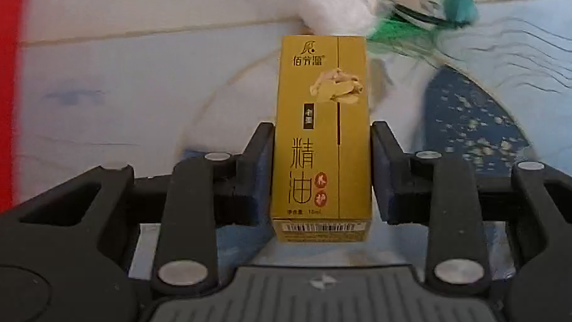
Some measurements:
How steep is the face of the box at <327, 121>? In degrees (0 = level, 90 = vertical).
12 degrees
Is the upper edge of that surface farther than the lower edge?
yes
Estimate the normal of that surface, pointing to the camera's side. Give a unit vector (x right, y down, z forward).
[-0.04, -0.36, -0.93]
